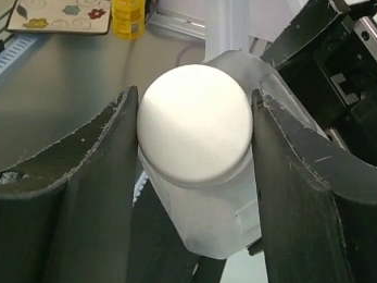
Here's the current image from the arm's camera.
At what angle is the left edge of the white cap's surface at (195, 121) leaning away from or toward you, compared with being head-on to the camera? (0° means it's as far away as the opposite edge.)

Away by 1°.

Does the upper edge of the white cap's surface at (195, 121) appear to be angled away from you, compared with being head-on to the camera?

Yes.

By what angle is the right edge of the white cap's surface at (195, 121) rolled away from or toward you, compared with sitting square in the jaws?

Away by 1°.

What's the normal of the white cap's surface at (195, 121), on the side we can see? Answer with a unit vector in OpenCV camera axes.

x=-0.02, y=-0.31, z=-0.95

